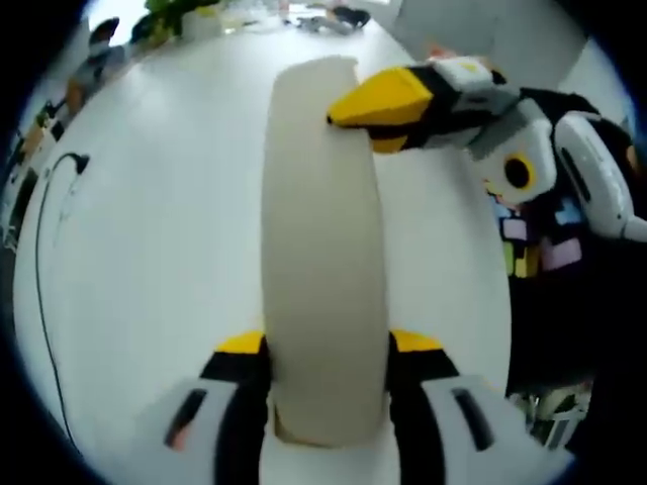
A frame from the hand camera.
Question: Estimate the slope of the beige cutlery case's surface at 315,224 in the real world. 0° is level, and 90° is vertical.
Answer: 24°

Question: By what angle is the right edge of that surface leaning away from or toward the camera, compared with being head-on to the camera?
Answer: Toward the camera by 12°

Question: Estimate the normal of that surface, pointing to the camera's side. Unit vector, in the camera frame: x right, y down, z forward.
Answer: x=-0.17, y=-0.05, z=-0.98

